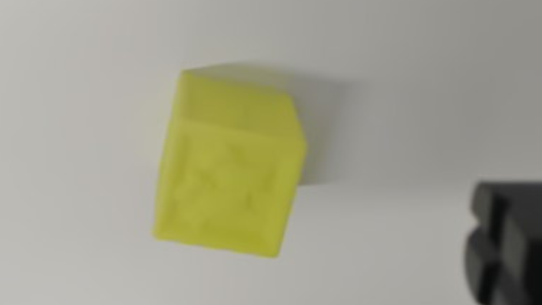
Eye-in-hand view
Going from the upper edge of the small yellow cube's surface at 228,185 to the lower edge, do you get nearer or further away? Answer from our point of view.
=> Further away.
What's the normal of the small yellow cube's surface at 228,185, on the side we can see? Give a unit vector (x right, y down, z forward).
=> (0.14, 0.42, -0.89)
